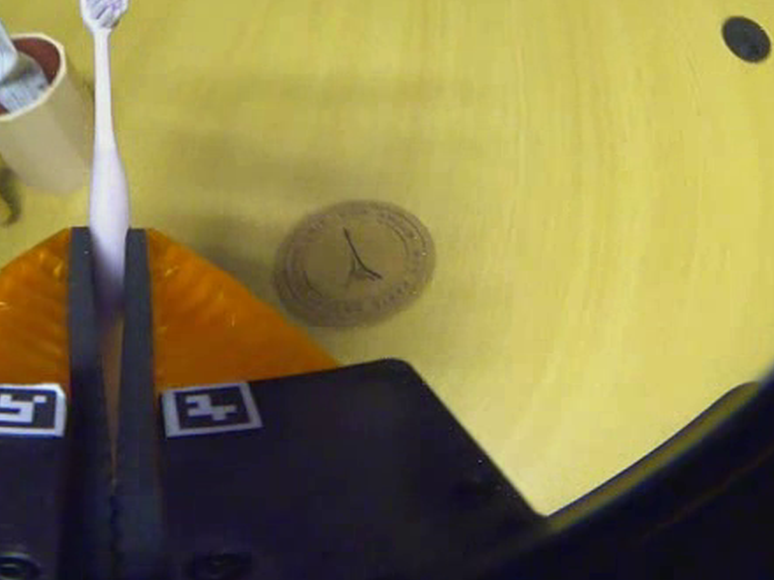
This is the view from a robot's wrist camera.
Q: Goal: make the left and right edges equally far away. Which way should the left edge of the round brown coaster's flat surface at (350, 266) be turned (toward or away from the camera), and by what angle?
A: turn it away from the camera by 3°
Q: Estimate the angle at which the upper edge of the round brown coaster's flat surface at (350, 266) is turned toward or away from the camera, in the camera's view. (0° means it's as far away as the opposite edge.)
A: away by 16°
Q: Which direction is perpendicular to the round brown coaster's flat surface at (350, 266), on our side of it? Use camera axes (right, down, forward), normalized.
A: x=0.11, y=-0.23, z=-0.97
